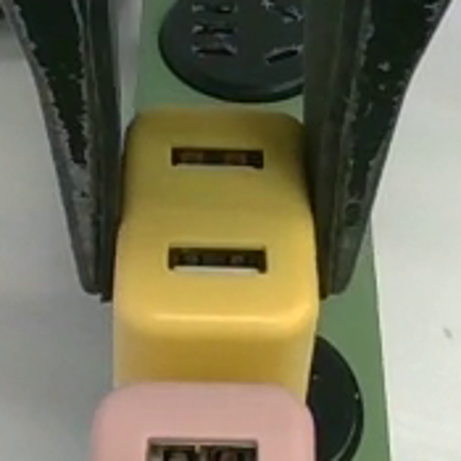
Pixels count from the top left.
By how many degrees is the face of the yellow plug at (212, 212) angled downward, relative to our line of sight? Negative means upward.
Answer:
-40
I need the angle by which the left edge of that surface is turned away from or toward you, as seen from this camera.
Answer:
Toward by 2 degrees.
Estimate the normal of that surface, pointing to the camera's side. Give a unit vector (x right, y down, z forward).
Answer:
(0.04, -0.63, -0.77)
